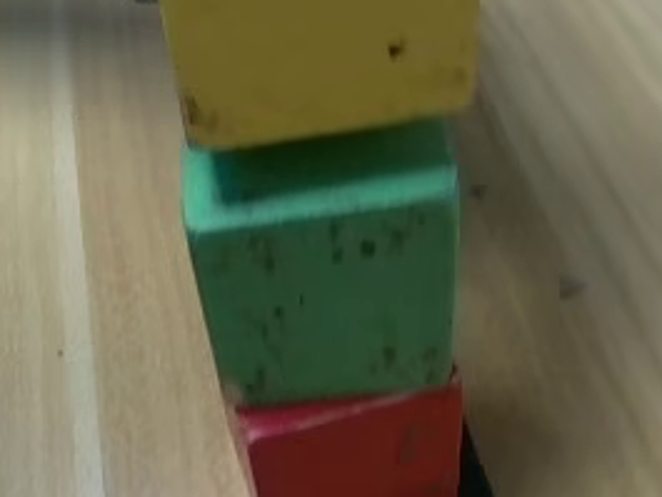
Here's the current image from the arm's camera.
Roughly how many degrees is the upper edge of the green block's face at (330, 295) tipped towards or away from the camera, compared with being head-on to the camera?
towards by 42 degrees

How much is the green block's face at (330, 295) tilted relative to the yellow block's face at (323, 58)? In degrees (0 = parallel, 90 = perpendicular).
7 degrees

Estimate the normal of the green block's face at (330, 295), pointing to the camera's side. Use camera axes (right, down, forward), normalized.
x=0.12, y=0.63, z=-0.77

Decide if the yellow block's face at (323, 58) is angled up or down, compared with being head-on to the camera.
down

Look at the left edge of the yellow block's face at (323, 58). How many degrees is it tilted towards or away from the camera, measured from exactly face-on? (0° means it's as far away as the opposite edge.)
towards by 6 degrees

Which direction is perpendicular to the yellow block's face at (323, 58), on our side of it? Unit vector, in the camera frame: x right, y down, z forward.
x=0.10, y=0.53, z=-0.84

